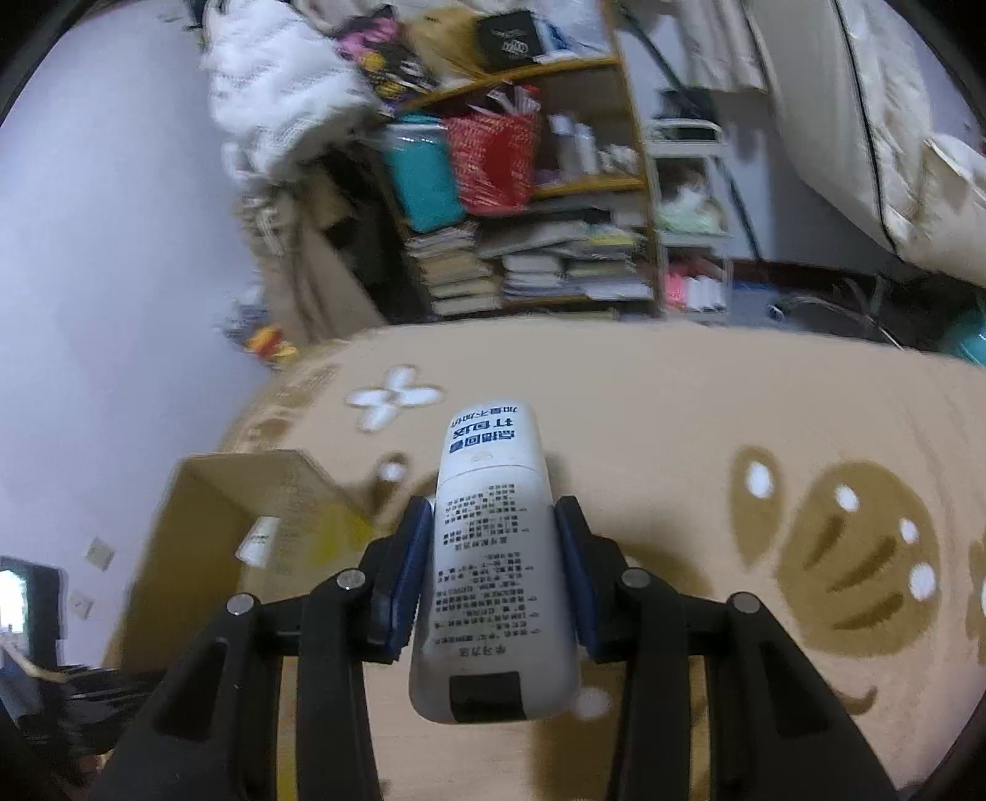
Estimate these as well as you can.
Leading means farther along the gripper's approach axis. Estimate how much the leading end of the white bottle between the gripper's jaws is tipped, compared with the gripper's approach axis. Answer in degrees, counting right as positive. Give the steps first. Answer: Ends: upper (x=494, y=400); lower (x=497, y=723)
Axis, lower to upper (right, down, forward): (0.00, -0.61, 0.80)
Fingers: (-0.01, -0.23, 0.97)
Result: 0
